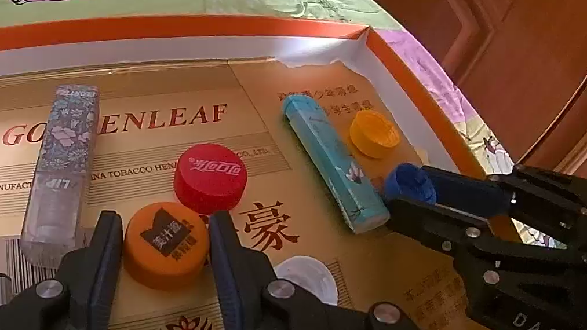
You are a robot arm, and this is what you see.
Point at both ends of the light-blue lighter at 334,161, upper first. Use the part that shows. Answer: 291,93 and 372,230
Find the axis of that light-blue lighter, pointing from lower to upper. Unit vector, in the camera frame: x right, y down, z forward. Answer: x=-0.41, y=-0.76, z=0.51
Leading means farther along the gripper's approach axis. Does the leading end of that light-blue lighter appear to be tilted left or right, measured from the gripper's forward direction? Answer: left
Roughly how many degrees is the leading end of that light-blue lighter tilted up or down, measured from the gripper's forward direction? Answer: up by 30 degrees
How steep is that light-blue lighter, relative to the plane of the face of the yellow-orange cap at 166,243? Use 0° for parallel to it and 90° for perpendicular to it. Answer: 4 degrees
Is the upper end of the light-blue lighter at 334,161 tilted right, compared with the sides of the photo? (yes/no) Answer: no
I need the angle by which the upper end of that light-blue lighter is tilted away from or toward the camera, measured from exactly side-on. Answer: away from the camera by 29 degrees
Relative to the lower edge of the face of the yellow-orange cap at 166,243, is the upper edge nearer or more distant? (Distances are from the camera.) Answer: more distant
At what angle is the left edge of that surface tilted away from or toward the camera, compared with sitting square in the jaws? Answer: toward the camera by 3 degrees
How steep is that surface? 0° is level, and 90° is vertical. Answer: 4 degrees
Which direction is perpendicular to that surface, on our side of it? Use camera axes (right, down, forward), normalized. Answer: x=0.33, y=-0.59, z=-0.74
